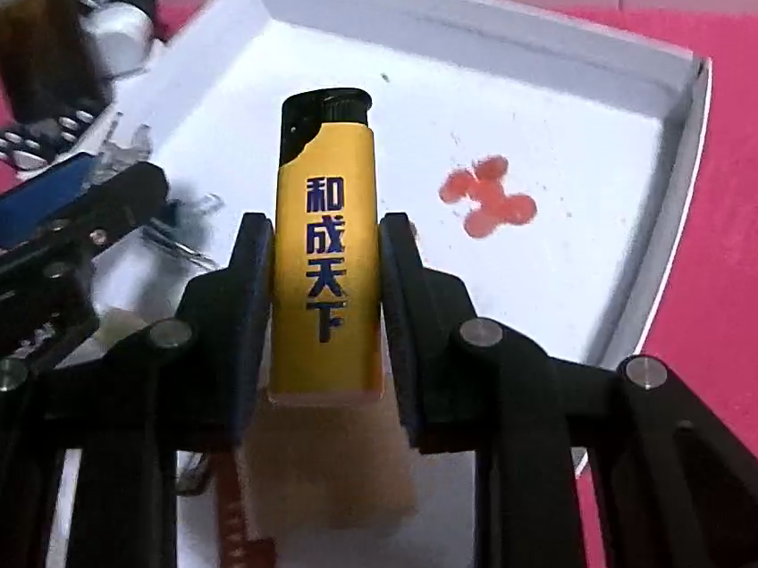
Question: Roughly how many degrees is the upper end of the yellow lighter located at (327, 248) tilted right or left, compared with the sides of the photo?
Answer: 1 degree left

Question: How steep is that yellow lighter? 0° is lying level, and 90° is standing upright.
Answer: 2 degrees

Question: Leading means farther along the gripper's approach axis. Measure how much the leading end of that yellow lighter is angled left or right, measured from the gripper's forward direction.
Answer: 1 degree left

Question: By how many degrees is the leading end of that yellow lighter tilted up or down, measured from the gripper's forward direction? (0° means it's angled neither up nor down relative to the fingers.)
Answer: 29 degrees up

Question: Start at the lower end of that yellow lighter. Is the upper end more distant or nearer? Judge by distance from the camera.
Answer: more distant

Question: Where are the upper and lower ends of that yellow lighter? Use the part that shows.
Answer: (324, 88) and (329, 406)

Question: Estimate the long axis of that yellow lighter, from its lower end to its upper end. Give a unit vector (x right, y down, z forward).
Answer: [-0.07, -0.91, 0.42]

